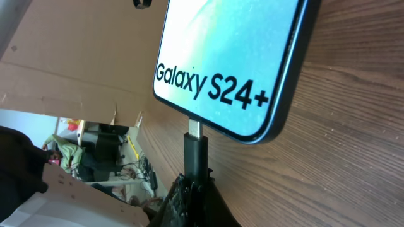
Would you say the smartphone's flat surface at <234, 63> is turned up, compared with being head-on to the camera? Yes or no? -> yes
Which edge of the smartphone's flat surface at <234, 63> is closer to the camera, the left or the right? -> the right edge
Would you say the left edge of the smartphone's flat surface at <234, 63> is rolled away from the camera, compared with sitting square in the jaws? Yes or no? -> yes
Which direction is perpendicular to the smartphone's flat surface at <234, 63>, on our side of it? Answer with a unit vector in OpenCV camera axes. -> x=-0.75, y=-0.09, z=-0.66
